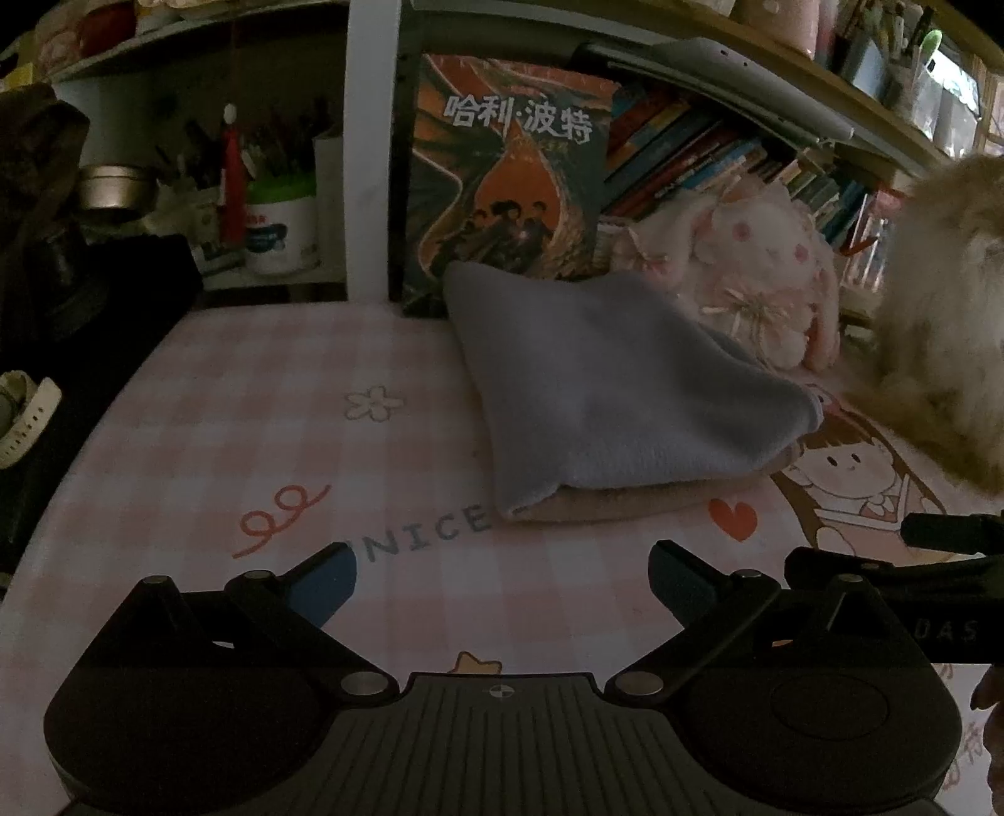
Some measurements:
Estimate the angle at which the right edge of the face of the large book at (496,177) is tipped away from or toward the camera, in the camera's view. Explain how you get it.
Normal (right, down, forward): [0.02, 0.41, -0.91]
Result: 0 deg
